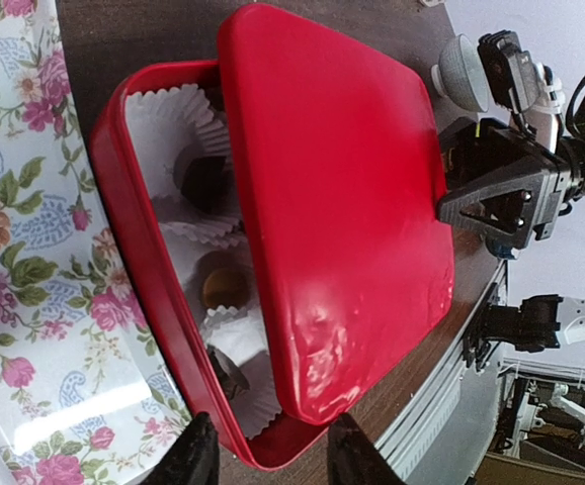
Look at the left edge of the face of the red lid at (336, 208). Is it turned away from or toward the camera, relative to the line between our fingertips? Toward
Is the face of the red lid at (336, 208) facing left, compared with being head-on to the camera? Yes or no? No
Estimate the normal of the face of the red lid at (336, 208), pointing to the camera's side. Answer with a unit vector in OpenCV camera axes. [0.69, -0.05, -0.73]
